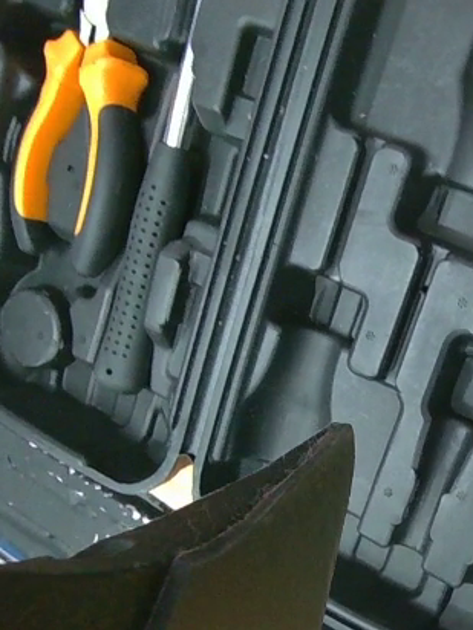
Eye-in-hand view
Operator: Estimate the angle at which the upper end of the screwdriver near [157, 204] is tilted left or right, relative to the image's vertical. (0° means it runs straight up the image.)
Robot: right by 14 degrees
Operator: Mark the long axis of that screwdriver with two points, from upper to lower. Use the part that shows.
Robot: [207, 4] and [111, 391]
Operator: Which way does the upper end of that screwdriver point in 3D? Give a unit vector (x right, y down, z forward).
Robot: [0.26, -0.94, -0.24]
